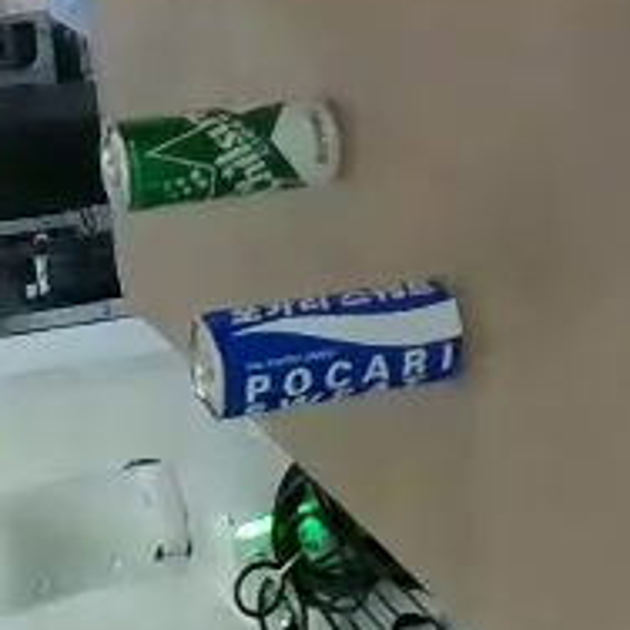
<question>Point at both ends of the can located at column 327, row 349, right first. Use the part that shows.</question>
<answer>column 462, row 322 and column 192, row 377</answer>
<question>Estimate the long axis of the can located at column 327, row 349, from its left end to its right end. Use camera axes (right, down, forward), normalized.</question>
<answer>x=0.90, y=-0.18, z=0.39</answer>
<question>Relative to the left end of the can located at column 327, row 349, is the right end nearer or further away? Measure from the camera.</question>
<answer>Further away.</answer>
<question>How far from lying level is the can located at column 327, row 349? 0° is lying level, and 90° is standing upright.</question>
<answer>88 degrees.</answer>
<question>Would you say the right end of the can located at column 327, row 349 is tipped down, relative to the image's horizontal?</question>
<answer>No.</answer>
